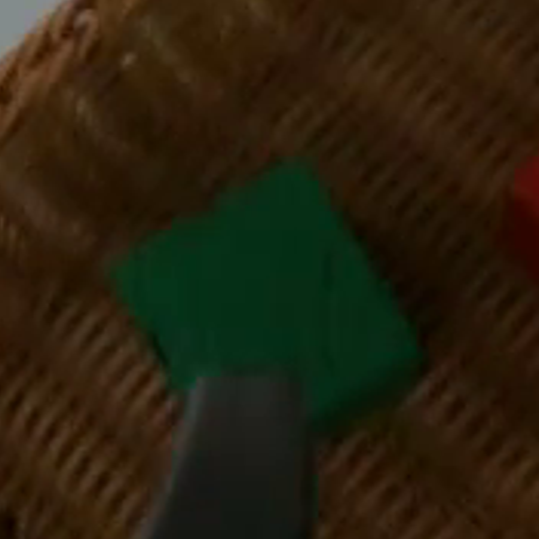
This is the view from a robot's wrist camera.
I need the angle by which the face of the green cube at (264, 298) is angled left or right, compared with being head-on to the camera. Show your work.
Normal (right, down, forward): x=-0.05, y=-0.24, z=-0.97
Result: Left by 3°
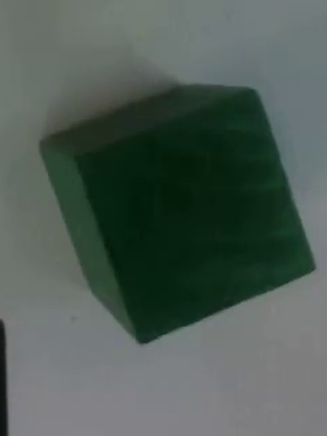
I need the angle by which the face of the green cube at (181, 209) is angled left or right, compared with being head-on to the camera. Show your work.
Normal (right, down, forward): x=0.26, y=0.13, z=-0.96
Result: Right by 16°
